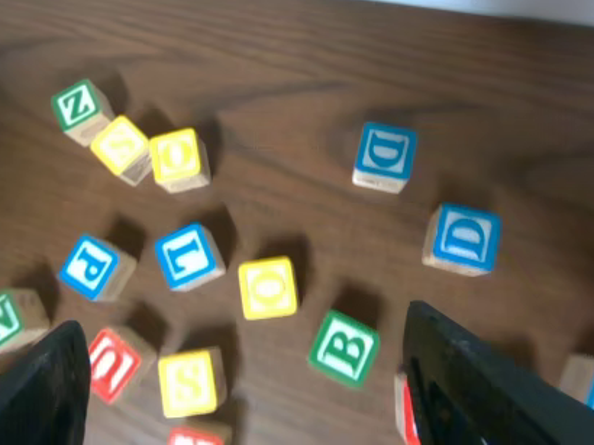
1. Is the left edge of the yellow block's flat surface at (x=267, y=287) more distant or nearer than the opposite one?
More distant
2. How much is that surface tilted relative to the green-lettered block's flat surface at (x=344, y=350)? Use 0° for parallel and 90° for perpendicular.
3 degrees
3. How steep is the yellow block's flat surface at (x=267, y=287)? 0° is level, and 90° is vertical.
3 degrees
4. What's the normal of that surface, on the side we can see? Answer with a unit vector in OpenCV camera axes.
x=-0.08, y=-0.14, z=-0.99
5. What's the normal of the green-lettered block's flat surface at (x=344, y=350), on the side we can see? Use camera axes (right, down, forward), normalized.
x=-0.06, y=-0.18, z=-0.98
